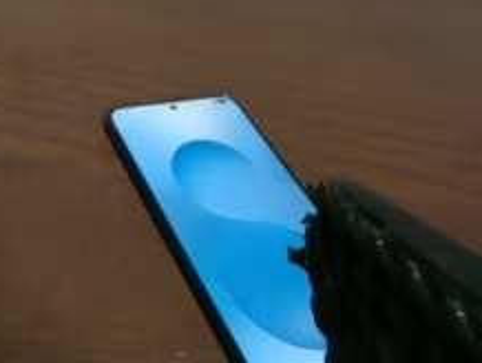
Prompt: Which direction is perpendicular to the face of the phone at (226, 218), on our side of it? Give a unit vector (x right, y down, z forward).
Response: (0.34, -0.66, -0.67)

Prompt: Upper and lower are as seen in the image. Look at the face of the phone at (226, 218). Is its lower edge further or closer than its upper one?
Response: closer

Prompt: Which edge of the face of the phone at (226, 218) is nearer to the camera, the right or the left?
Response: the left edge

